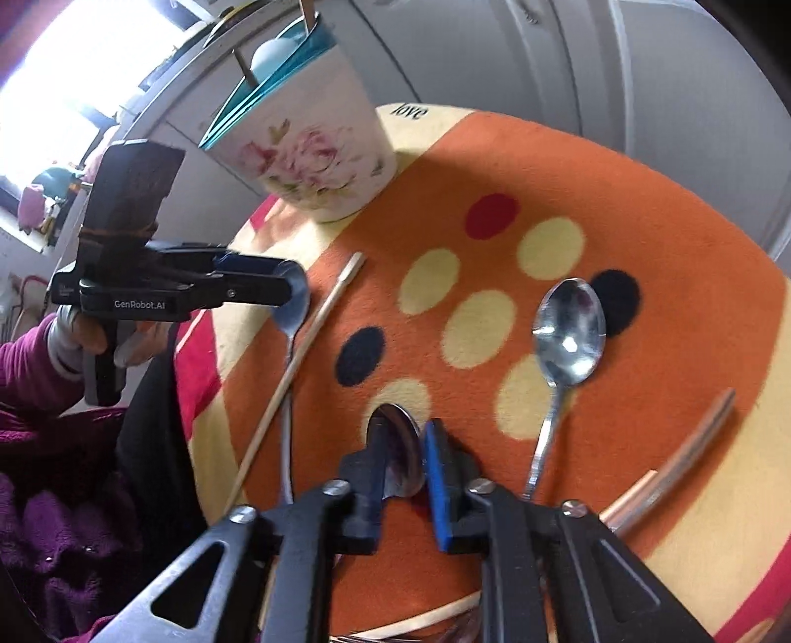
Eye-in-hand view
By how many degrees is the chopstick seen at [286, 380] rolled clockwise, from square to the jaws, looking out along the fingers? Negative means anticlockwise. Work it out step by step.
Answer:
Ends: upper [360, 252]; lower [225, 514]
Axis, lower to upper (right, down, forward): (0.49, -0.86, 0.14)
Fingers: (0.01, -0.16, 0.99)
Result: 31
